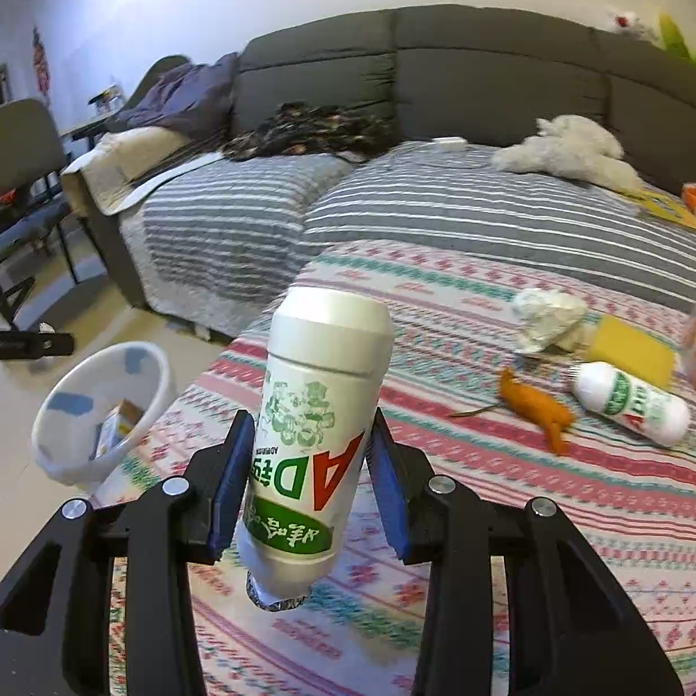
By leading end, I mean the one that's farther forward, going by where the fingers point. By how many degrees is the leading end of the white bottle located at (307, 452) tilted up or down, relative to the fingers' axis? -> 72 degrees up
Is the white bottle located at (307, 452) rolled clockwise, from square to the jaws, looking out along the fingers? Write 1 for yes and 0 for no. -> 1
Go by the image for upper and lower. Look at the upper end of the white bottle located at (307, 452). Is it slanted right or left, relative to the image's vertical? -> right
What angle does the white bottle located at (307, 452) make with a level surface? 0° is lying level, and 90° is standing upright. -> 43 degrees
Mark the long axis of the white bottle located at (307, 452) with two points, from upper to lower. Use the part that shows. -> (336, 290) and (276, 609)
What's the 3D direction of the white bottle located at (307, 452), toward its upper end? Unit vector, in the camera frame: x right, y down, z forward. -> [0.17, -0.98, 0.04]
